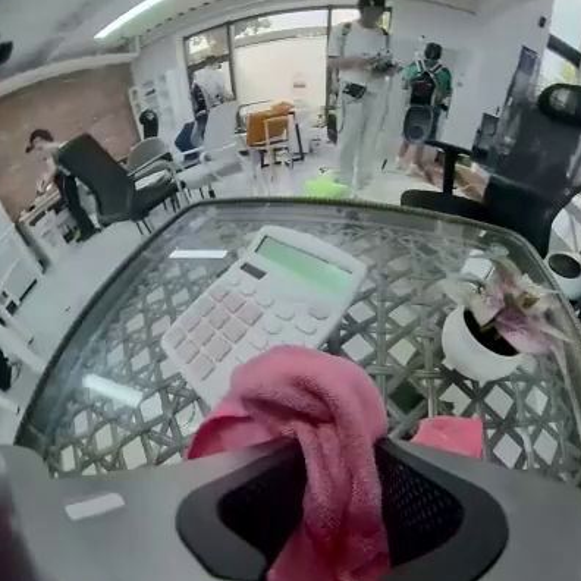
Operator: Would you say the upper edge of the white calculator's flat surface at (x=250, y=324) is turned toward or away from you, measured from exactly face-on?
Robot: Away from me
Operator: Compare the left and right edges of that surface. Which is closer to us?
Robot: The right edge
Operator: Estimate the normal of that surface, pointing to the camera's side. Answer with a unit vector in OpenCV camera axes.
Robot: x=-0.25, y=-0.59, z=-0.77
